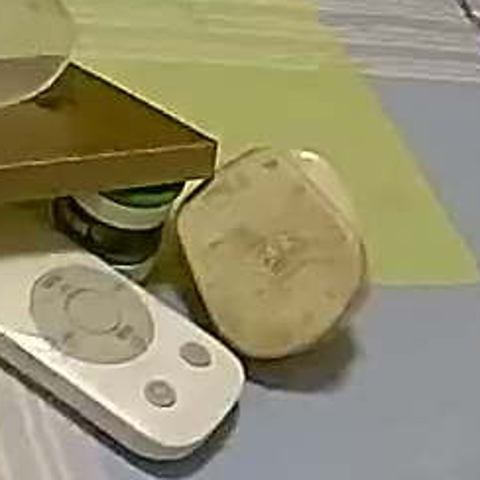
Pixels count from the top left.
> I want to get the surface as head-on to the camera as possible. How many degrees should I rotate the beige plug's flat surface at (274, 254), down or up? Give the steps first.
Normal (right, down, forward): (-0.21, -0.06, -0.98)
Result: turn it 3 deg down
